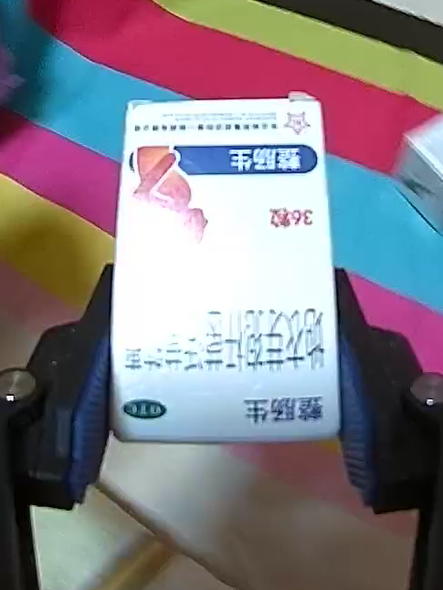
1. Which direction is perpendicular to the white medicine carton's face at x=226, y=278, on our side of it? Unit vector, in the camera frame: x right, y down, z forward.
x=-0.06, y=-0.10, z=-0.99
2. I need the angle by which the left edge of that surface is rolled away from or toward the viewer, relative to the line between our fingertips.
3 deg away from the viewer
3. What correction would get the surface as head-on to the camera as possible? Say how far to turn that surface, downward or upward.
turn it 7 deg downward
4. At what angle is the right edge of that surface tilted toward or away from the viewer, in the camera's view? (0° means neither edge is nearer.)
3 deg toward the viewer
